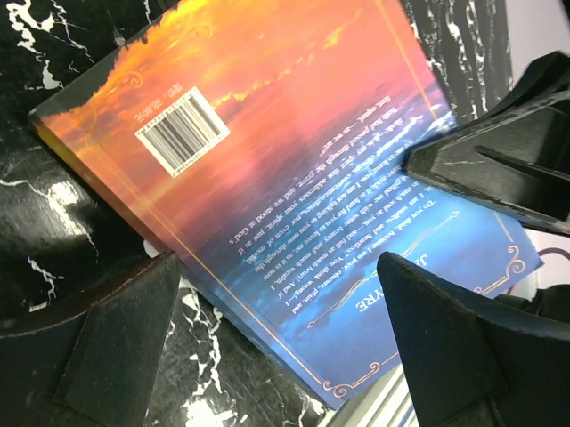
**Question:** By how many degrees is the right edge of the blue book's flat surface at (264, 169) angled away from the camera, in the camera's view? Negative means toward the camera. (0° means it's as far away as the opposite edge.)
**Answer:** 9

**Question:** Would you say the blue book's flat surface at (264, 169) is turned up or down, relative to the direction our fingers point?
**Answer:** up

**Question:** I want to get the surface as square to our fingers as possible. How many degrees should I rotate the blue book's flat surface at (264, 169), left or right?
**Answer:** turn it 16 deg left

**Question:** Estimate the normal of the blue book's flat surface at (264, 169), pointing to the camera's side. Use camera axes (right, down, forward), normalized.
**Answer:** [0.22, 0.23, -0.95]

